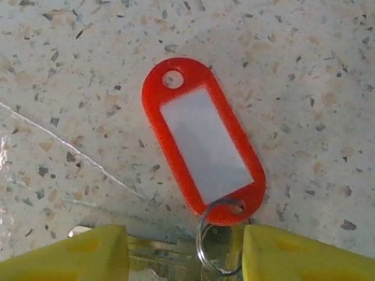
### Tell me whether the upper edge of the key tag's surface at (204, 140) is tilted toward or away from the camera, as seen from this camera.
Away

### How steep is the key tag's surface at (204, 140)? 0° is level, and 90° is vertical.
2°

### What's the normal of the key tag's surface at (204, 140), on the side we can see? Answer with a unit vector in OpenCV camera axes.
(0.01, -0.22, -0.98)

